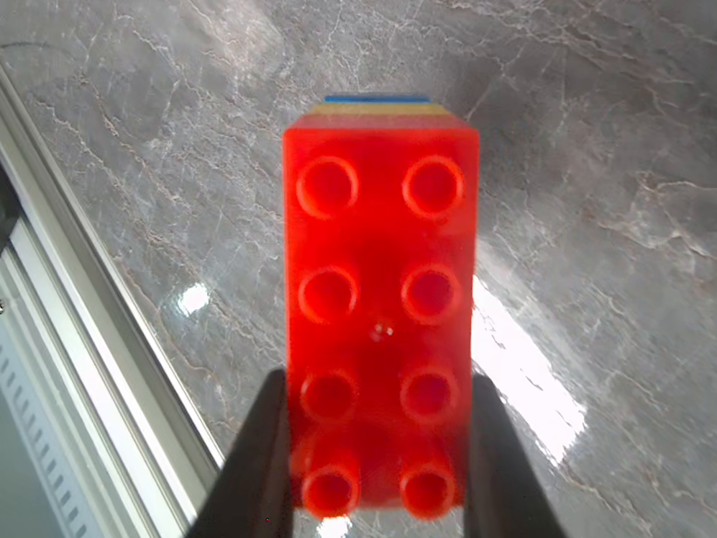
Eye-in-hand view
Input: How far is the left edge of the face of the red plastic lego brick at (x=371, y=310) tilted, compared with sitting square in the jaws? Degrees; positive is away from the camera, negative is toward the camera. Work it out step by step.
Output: Normal (right, down, forward): (-0.04, 0.35, -0.94)
Line between the fingertips: (1.00, 0.01, -0.04)
Result: 0
